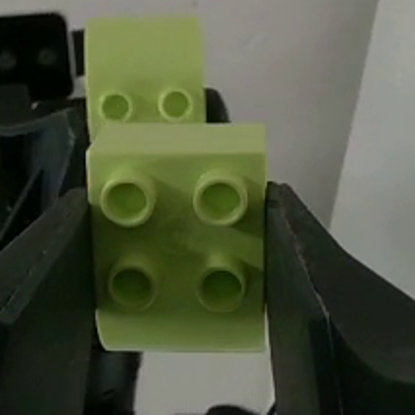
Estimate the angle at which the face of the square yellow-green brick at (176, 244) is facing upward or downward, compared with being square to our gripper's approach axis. 42 degrees upward.
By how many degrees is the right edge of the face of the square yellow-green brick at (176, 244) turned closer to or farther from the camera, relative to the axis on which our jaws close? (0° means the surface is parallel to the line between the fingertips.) 4 degrees closer to the camera.
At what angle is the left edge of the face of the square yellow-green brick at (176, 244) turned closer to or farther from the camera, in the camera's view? 7 degrees farther from the camera.
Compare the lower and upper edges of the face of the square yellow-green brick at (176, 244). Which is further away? The lower edge.
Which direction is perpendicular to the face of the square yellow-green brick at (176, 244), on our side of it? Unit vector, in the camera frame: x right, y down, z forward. [-0.07, 0.27, -0.96]
